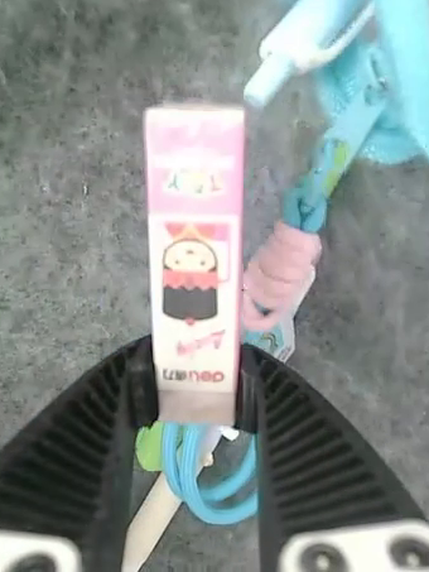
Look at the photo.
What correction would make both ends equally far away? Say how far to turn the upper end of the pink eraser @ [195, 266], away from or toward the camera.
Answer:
turn it 30 degrees away from the camera
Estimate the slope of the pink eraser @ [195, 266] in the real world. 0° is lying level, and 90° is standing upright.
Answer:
17 degrees
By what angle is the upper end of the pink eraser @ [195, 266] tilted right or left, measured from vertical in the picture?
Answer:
1 degree left
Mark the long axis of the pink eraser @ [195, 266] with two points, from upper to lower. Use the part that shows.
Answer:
[192, 106] and [198, 425]
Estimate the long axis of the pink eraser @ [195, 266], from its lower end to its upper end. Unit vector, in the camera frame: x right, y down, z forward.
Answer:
[0.00, -0.87, -0.50]
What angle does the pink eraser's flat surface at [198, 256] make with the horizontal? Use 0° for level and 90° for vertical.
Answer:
20 degrees
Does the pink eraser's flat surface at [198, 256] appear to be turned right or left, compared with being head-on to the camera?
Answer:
left
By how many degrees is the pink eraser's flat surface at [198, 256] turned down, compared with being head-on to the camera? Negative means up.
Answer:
27
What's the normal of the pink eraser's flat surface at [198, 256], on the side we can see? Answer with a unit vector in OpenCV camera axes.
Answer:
[-0.10, 0.49, -0.86]
